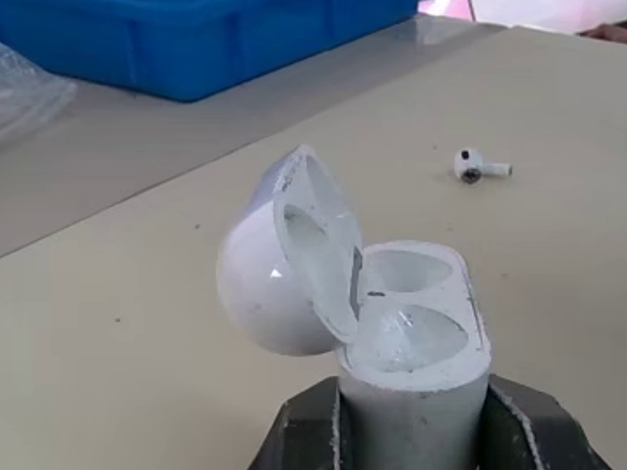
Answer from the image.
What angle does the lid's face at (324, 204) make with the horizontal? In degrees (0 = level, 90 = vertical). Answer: 61°
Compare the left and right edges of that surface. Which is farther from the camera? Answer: right
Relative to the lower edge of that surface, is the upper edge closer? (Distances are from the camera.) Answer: nope
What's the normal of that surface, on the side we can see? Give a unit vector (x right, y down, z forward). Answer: [0.87, -0.41, -0.28]
